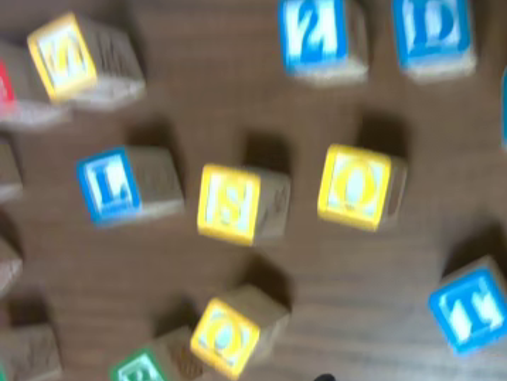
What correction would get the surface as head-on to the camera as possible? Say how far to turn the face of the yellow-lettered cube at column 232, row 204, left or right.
Turn it right by 34°.
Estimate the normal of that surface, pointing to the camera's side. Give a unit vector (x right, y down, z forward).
(-0.52, 0.05, -0.85)
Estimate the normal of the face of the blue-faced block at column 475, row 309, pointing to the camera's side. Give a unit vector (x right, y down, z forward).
(-0.53, 0.01, -0.84)
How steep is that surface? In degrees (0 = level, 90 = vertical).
1°.
